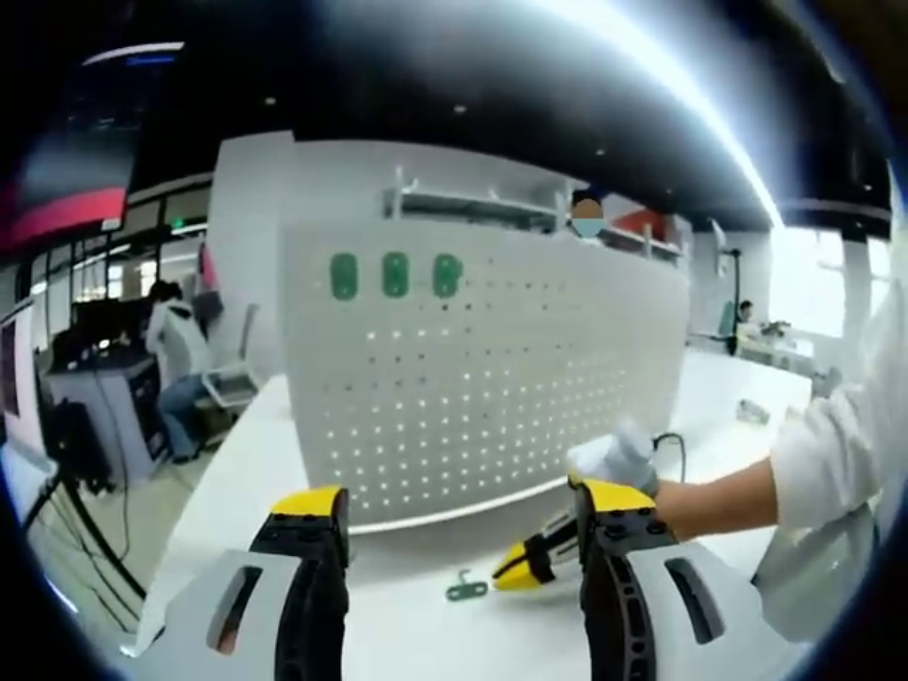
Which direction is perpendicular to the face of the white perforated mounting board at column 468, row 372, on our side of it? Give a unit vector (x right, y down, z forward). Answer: x=0.35, y=0.17, z=-0.92
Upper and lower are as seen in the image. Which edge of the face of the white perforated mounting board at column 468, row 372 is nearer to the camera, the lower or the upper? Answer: the upper edge
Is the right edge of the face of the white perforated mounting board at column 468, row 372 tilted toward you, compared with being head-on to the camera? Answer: no
